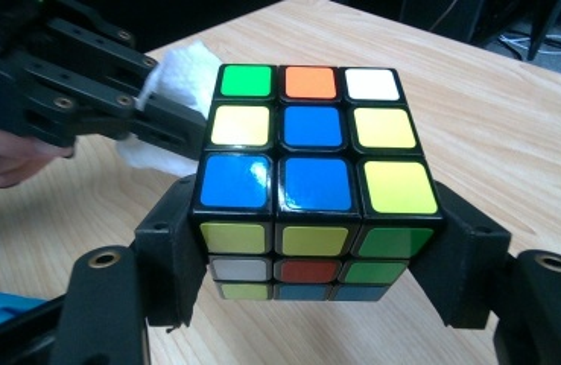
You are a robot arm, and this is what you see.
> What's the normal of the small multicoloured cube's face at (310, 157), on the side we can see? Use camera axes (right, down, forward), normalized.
x=0.02, y=-0.57, z=-0.82
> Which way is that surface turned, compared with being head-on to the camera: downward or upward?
Upward
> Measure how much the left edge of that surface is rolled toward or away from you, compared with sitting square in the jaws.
1° away from me
